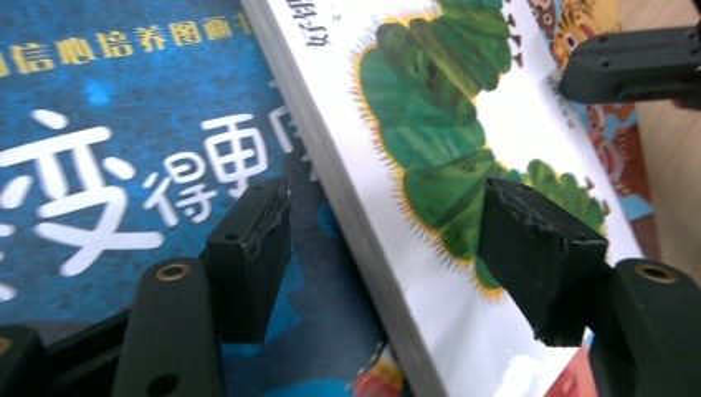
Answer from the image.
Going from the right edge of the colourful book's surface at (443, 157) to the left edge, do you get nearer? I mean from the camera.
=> yep
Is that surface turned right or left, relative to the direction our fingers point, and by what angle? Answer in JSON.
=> {"direction": "right", "degrees": 30}
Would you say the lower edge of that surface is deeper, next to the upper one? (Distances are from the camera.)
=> nope
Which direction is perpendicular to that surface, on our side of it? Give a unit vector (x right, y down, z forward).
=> [0.45, -0.18, -0.88]
